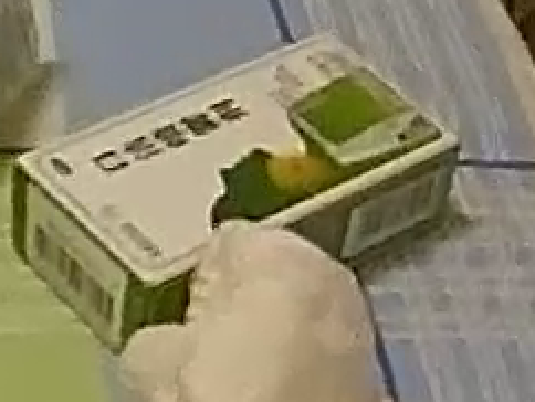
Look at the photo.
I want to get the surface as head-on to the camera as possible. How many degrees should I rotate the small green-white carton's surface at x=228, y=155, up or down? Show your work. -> Normal (right, down, forward): x=0.15, y=-0.75, z=-0.64
Result: Turn it down by 51 degrees
